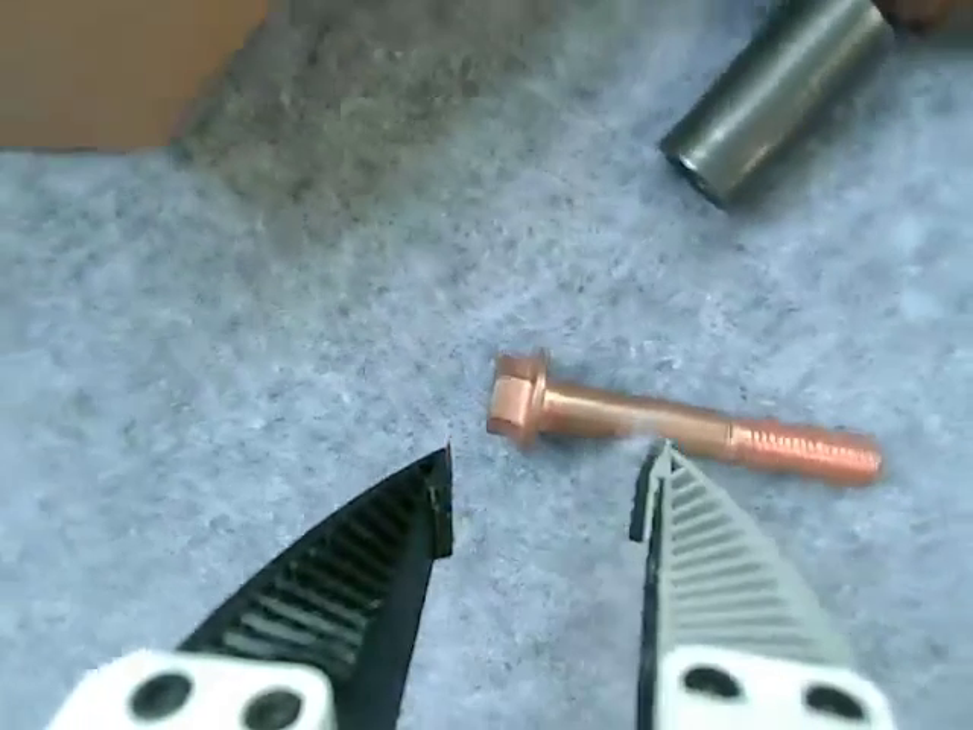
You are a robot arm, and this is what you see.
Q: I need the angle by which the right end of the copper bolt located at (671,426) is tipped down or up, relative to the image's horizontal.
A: down by 10 degrees
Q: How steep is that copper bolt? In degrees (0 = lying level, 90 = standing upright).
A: 1 degree
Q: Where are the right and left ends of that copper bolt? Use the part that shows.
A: (883,465) and (489,393)
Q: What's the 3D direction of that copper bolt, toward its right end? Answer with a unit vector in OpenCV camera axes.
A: [0.98, 0.18, -0.05]
